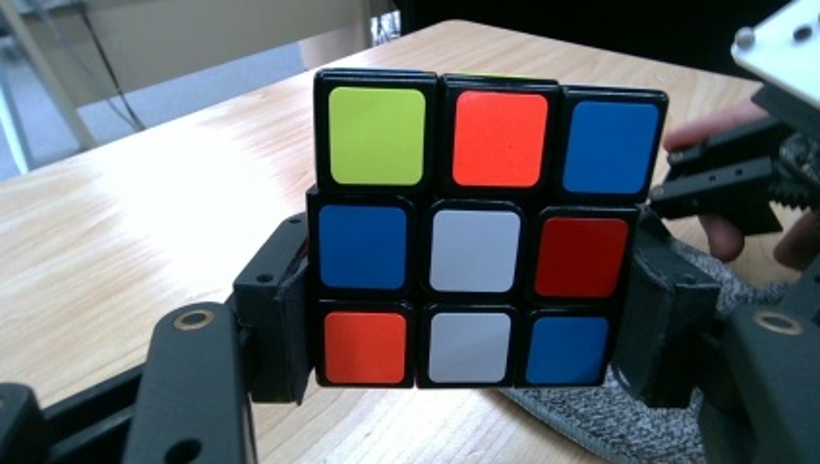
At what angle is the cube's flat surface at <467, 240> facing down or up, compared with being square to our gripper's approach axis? up by 3 degrees
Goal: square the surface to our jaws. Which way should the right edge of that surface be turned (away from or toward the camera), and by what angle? turn it away from the camera by 1 degree
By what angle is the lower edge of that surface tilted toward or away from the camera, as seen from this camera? away by 16 degrees
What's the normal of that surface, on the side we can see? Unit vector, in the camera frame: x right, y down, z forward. [-0.01, 0.26, -0.97]
